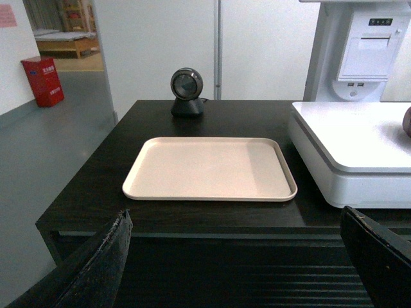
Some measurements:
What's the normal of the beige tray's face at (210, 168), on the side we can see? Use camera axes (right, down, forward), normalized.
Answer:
[-0.03, -0.87, -0.50]
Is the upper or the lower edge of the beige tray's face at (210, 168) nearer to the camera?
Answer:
lower
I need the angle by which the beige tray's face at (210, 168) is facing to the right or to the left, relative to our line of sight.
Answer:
left by 2°
